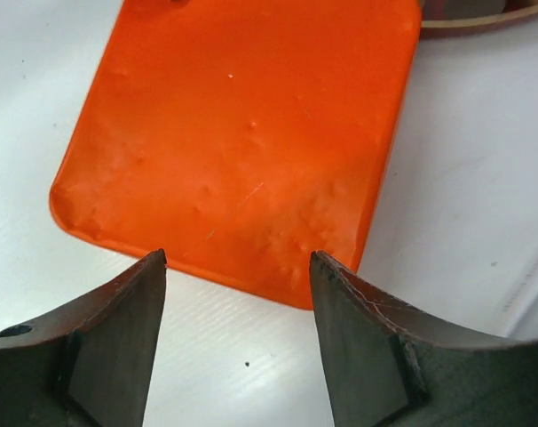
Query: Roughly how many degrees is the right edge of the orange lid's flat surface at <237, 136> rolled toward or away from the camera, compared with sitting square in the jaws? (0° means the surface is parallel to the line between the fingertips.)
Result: 14° toward the camera
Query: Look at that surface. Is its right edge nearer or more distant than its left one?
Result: nearer
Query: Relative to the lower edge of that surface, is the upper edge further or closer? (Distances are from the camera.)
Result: further
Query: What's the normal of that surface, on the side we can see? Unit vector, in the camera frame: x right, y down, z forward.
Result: x=-0.18, y=-0.19, z=-0.97
